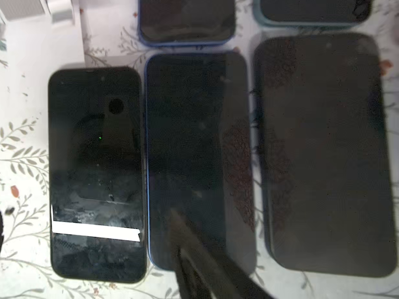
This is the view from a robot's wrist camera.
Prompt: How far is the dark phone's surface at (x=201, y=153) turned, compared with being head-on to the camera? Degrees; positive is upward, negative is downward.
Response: -8

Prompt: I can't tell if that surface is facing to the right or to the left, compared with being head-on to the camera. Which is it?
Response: Right.

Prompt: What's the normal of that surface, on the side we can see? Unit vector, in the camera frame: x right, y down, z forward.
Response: [0.30, 0.12, -0.95]

